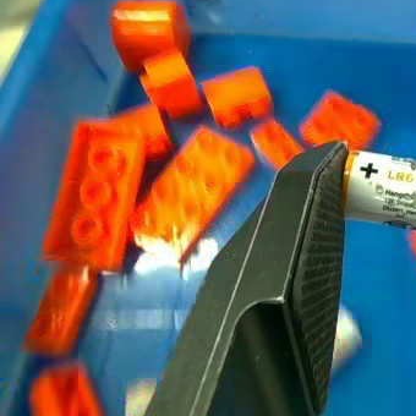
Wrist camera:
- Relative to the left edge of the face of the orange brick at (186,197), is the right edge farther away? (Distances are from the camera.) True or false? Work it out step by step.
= Normal (right, down, forward): (-0.15, -0.34, -0.93)
Result: false
